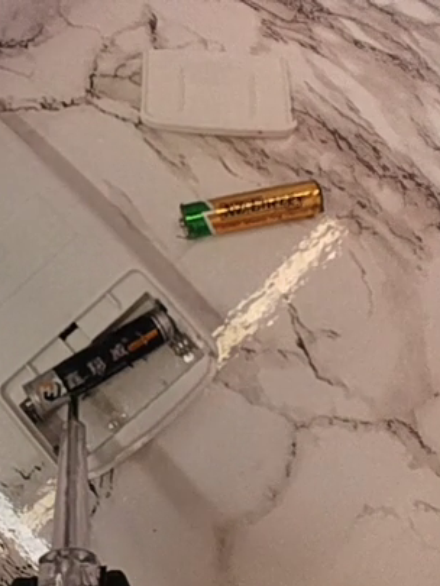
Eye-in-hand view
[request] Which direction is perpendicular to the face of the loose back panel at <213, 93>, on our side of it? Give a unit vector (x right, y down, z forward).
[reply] [0.12, -0.23, -0.97]
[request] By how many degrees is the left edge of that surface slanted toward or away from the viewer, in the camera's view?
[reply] 6 degrees toward
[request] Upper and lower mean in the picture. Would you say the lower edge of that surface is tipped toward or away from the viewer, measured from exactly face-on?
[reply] toward
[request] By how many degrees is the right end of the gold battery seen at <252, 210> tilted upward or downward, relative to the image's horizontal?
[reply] 12 degrees up
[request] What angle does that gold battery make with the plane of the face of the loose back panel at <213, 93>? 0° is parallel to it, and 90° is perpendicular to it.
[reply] 0 degrees
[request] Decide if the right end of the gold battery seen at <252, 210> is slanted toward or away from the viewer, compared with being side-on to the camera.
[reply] away
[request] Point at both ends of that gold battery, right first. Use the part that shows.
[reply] <323, 195> and <182, 225>
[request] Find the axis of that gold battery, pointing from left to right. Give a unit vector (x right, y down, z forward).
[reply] [0.96, -0.23, 0.17]
